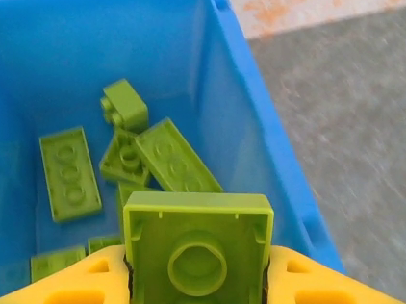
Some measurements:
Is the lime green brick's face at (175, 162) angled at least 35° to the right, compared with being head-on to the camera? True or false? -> false
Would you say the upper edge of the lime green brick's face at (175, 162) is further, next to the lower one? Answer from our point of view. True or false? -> true
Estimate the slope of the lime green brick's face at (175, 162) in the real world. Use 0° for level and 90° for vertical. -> 15°
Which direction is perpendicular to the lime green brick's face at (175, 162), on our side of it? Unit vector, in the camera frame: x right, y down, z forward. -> x=0.31, y=-0.34, z=-0.89
